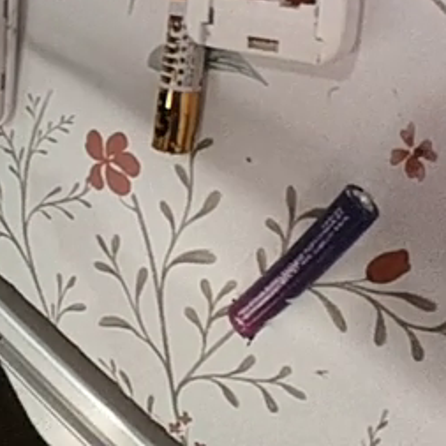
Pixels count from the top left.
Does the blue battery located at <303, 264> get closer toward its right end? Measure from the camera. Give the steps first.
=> Ends: right <370, 197>; left <232, 326>
Axis, left to right (right, down, forward): x=0.63, y=-0.63, z=-0.46
Result: yes
